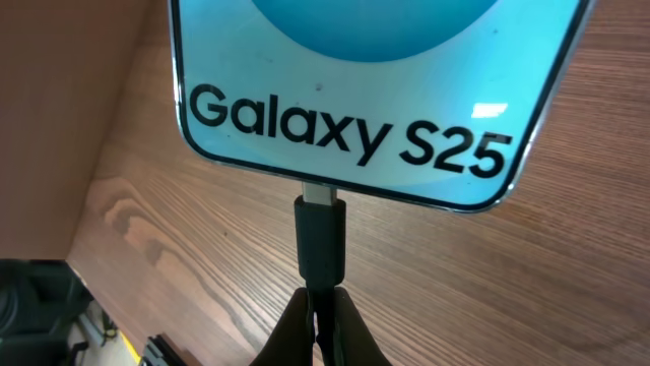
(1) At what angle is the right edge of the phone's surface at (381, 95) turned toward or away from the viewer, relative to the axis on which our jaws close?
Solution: toward the viewer by 12 deg
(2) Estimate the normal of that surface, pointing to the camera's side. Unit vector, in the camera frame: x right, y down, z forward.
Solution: [-0.21, 0.36, -0.91]
